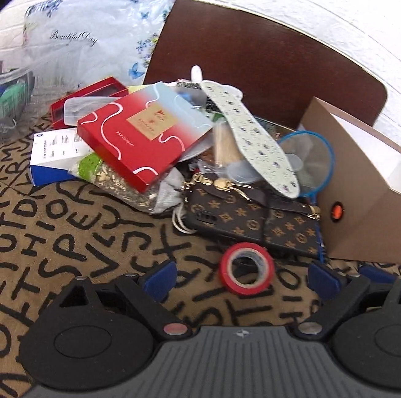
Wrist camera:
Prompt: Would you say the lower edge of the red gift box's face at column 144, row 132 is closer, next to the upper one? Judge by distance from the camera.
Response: yes

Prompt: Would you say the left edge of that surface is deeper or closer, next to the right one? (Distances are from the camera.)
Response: closer

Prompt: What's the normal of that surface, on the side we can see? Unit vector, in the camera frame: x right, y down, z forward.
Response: [0.42, -0.47, -0.78]

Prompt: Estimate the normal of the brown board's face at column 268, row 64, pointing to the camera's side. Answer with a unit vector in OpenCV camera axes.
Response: [-0.18, 0.59, -0.79]

